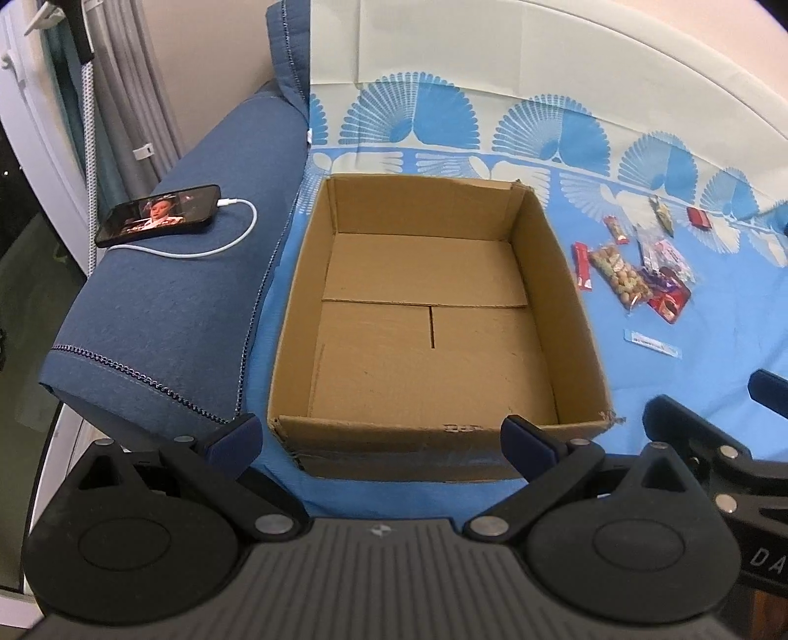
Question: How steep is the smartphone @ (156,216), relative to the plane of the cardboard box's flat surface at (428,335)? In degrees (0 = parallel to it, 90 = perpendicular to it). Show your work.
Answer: Ends: right (221,204); left (93,232)
Axis, left to right (right, down, forward): x=0.97, y=-0.10, z=0.20
Other normal: x=0.02, y=-0.61, z=-0.79
Result: 5°

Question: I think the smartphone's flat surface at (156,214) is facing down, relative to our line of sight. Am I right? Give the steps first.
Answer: Normal (right, down, forward): x=0.10, y=-0.60, z=-0.80
Result: no

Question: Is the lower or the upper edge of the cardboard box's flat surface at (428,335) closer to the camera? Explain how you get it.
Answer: Normal (right, down, forward): x=0.02, y=-0.61, z=-0.79
Result: the lower edge

